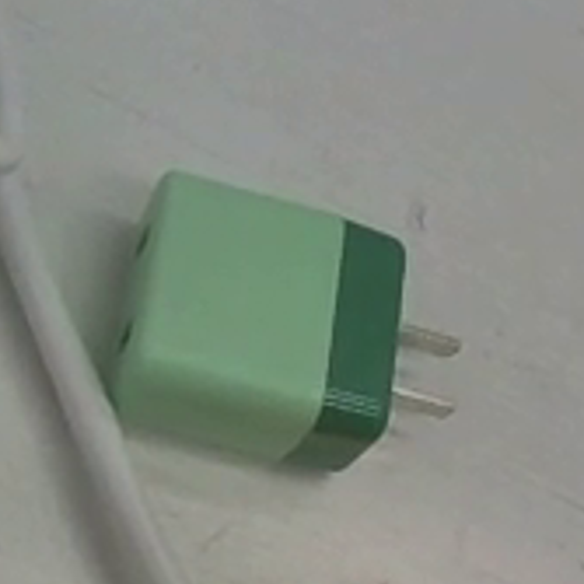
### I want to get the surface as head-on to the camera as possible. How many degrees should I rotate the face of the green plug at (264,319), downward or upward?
Turn it 24 deg downward

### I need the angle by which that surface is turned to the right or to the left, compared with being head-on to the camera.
18 deg to the right

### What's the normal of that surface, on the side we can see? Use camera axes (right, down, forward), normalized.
[0.30, -0.41, -0.86]

